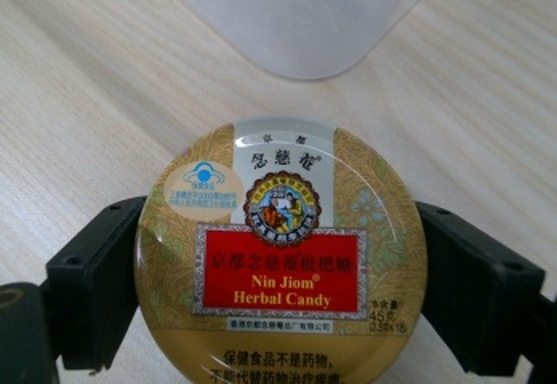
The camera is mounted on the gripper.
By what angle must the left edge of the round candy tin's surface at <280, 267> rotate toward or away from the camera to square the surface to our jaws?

0°.

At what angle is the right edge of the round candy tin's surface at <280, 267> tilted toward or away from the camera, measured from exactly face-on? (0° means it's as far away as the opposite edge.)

7° away from the camera.

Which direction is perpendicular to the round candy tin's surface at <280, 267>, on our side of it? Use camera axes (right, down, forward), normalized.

x=0.12, y=-0.14, z=-0.98

